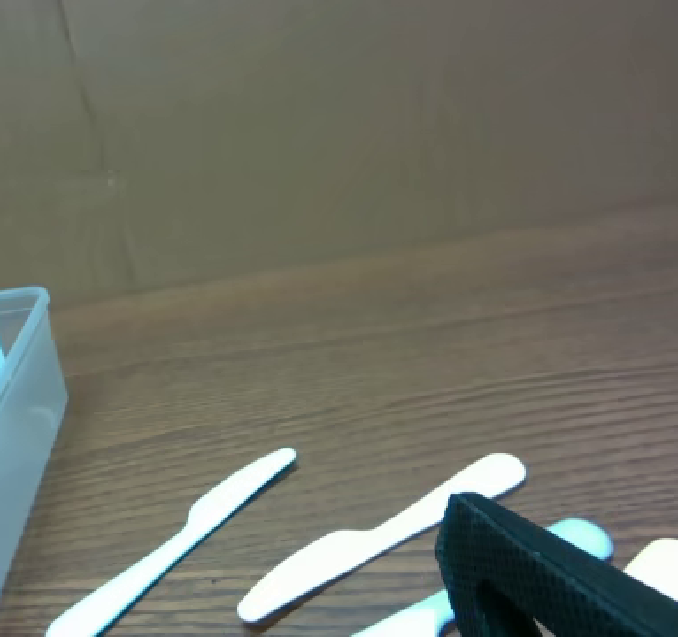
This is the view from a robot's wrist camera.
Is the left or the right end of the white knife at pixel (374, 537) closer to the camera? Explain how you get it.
Ends: right (520, 460); left (236, 609)
Axis, left to right (right, down, forward): [0.81, -0.35, 0.48]
Result: left
